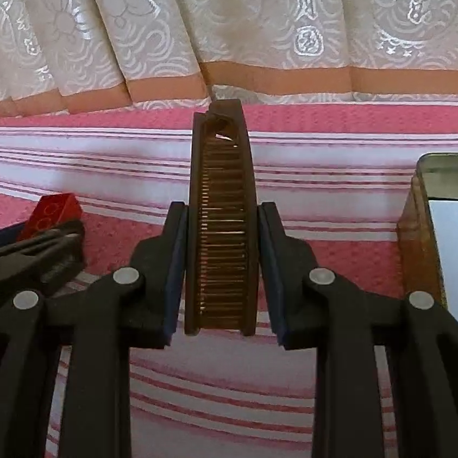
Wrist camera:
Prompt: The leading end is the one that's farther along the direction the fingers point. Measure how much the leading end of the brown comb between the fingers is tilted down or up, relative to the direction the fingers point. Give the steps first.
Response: Ends: upper (223,99); lower (221,336)
Axis, lower to upper (right, down, forward): [0.00, -0.93, 0.38]
Fingers: [-0.03, -0.53, 0.84]
Result: 35 degrees up

